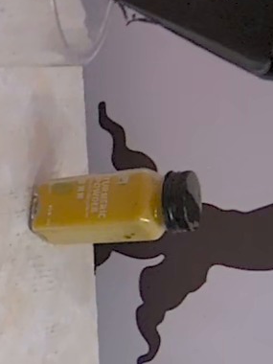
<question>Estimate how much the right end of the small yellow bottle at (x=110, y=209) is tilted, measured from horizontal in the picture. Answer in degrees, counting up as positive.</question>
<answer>8</answer>
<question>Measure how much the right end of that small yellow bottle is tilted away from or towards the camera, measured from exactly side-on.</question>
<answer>19 degrees towards.</answer>
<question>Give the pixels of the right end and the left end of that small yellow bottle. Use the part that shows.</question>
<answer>(x=201, y=196) and (x=30, y=220)</answer>
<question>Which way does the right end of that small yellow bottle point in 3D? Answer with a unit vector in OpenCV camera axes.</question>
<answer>[0.94, -0.14, -0.30]</answer>
